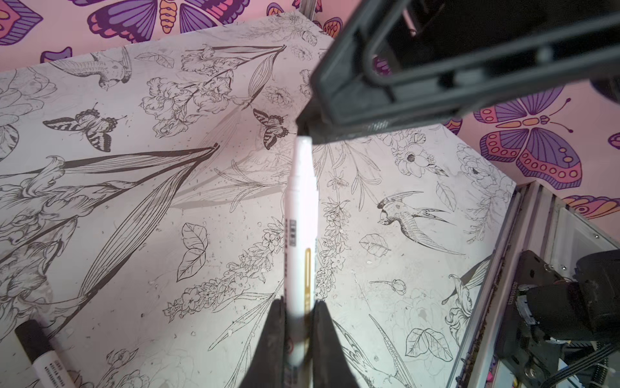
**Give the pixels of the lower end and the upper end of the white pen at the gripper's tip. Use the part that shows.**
(297, 387) and (302, 136)

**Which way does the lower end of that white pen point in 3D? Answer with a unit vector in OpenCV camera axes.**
[-0.02, 1.00, 0.02]

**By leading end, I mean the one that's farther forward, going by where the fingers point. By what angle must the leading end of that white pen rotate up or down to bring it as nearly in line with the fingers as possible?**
turn it down by 63 deg

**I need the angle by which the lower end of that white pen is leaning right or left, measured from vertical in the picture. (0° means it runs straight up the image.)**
left by 1 deg

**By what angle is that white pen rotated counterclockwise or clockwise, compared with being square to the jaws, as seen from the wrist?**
clockwise by 1 deg

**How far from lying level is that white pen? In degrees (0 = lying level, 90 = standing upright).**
31 deg

